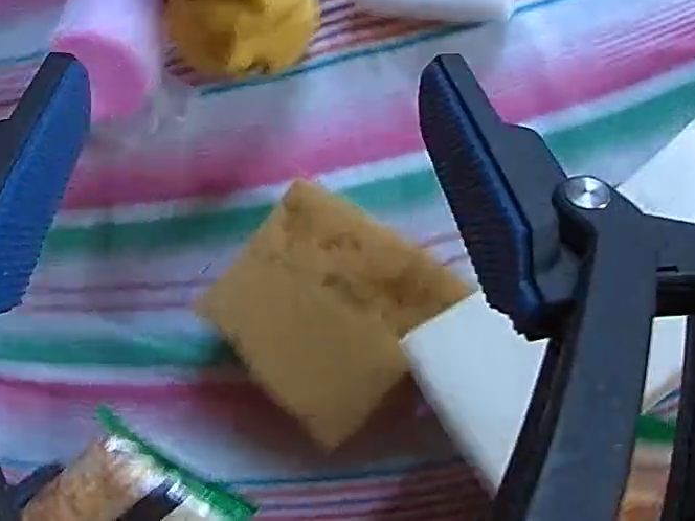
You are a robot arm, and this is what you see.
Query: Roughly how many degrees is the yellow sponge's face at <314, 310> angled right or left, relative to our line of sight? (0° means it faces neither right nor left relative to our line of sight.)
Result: 16 degrees left
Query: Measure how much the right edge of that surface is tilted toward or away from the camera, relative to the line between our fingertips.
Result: 21 degrees toward
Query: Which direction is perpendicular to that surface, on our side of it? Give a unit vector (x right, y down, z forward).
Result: x=-0.23, y=-0.23, z=-0.95
